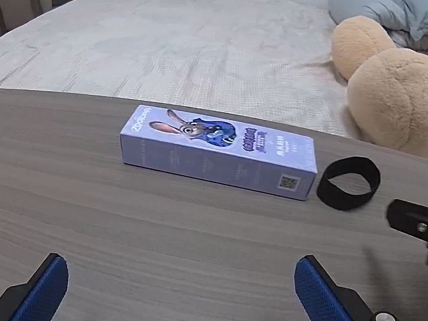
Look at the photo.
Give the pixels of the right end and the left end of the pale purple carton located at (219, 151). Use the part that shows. (317, 172) and (120, 132)
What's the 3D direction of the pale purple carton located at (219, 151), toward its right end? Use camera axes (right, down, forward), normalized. [0.98, 0.20, -0.06]
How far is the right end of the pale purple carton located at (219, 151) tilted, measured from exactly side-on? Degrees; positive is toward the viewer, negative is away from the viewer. 3
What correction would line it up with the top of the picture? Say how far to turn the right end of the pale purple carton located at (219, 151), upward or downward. Turn it 11 degrees upward
